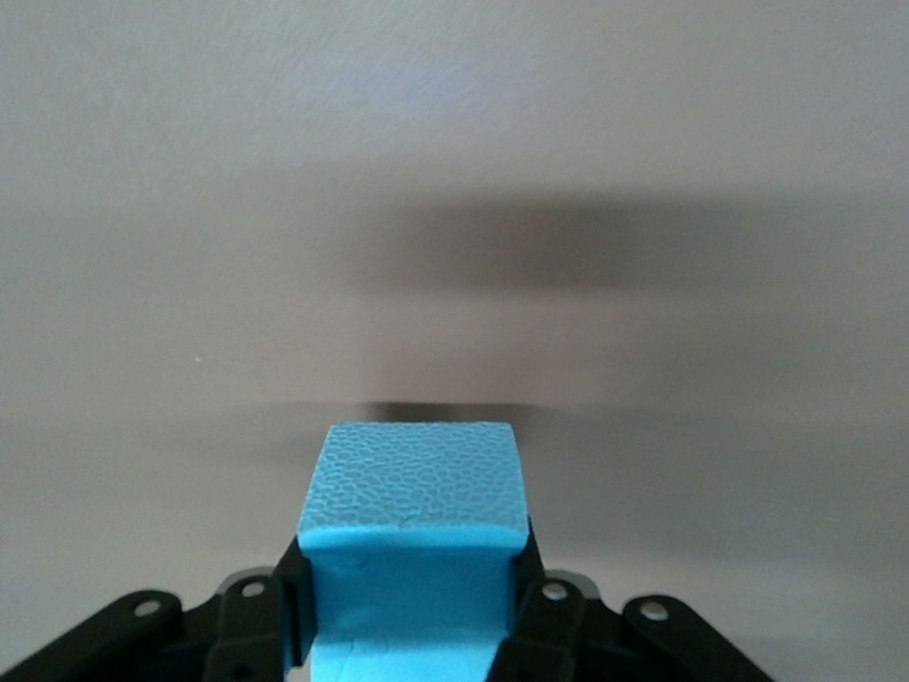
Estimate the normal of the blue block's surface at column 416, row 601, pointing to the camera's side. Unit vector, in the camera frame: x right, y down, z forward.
(0.01, 0.21, -0.98)
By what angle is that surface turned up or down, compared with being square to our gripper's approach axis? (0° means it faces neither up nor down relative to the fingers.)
down by 5°
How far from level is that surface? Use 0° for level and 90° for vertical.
11°
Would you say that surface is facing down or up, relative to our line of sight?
down
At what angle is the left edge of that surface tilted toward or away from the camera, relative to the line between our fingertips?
0°
